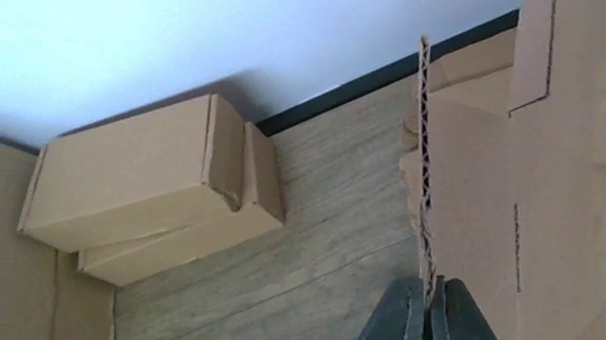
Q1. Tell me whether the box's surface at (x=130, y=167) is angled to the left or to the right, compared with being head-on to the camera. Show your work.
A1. Normal (right, down, forward): [-0.42, -0.42, -0.80]
Result: left

